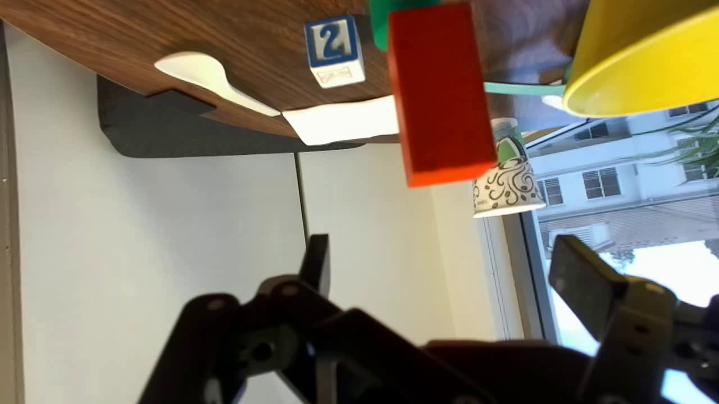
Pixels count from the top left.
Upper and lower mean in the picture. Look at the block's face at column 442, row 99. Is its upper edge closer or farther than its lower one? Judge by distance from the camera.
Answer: Farther
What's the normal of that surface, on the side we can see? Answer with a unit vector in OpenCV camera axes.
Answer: (-0.08, -0.16, -0.98)
